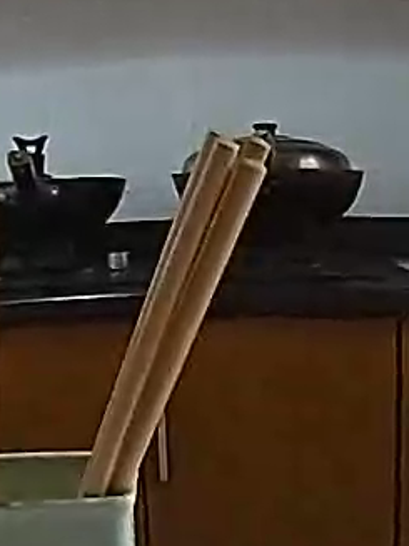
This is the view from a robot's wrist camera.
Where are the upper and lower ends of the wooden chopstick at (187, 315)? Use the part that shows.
(261, 140) and (117, 492)
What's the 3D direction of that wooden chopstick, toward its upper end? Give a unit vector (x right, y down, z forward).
x=0.35, y=-0.87, z=-0.34
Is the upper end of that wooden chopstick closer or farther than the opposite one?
Closer.
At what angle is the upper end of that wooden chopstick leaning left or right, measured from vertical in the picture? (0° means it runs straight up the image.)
Right by 22 deg.
